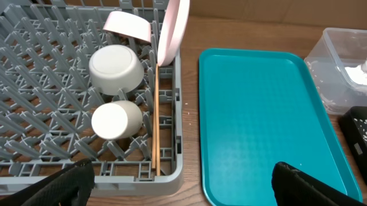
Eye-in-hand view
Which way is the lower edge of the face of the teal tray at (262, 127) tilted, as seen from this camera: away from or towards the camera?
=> Towards the camera
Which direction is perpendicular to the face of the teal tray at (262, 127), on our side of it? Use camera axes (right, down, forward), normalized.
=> x=0.05, y=-0.53, z=-0.85
